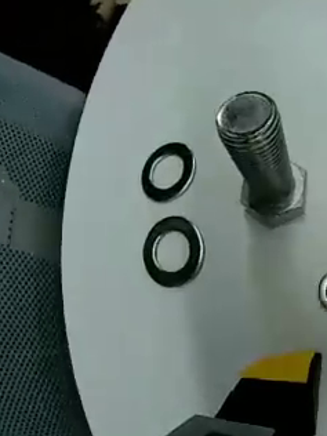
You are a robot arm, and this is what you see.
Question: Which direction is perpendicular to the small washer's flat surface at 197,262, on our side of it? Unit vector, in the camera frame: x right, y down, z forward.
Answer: x=-0.50, y=-0.30, z=-0.81

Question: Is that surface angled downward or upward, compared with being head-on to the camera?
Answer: Up

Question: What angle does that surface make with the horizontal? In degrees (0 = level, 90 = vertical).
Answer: 2°

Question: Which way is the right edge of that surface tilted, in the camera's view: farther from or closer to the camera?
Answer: Closer

